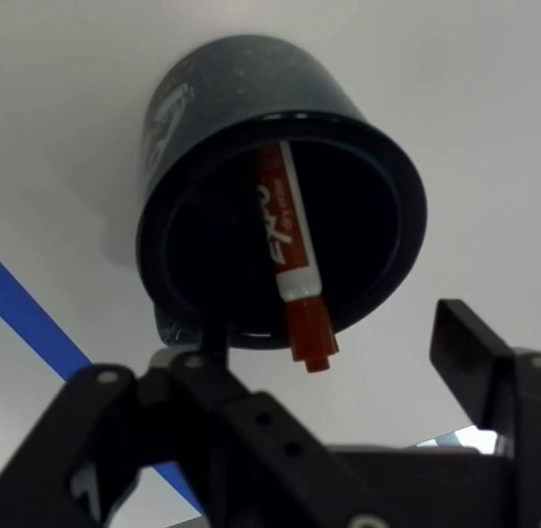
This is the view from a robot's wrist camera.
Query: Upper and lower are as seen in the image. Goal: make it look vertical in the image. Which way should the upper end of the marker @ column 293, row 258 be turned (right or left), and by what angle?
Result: turn it right by 12 deg
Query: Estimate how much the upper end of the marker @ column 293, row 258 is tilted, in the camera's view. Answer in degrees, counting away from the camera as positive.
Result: 3
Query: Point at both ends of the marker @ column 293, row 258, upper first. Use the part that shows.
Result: column 270, row 145 and column 317, row 372
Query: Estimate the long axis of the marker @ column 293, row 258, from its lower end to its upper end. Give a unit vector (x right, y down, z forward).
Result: (-0.20, -0.98, 0.05)
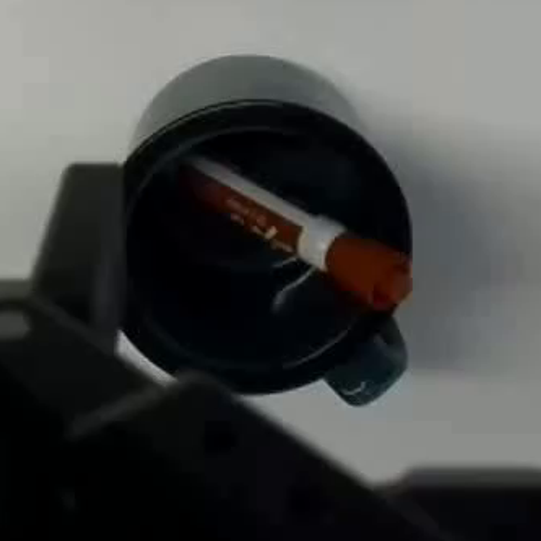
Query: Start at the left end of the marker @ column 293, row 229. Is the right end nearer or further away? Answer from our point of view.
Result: nearer
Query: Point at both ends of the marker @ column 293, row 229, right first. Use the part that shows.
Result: column 408, row 295 and column 181, row 166
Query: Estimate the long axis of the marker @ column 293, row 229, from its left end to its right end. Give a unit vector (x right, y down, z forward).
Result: (0.72, 0.43, -0.55)
